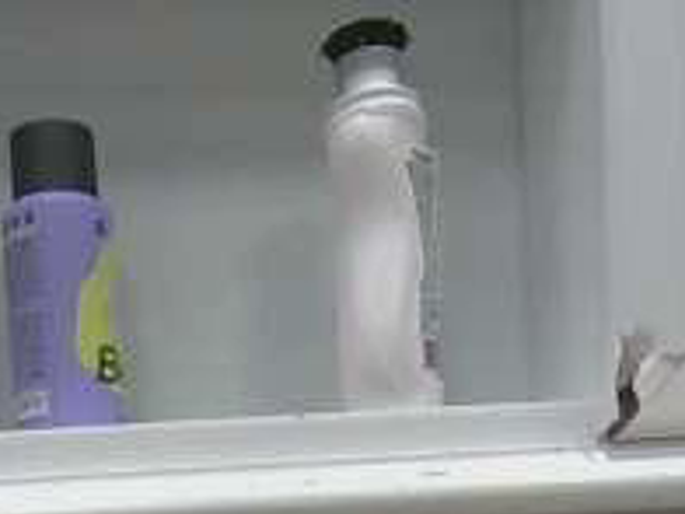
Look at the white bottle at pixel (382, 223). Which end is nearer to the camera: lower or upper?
Lower.
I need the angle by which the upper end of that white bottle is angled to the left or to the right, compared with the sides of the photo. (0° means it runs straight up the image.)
Left by 5 deg.
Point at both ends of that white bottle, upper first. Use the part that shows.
(365, 19) and (398, 409)
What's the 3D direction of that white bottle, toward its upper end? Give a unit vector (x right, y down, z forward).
[-0.11, -0.94, 0.31]
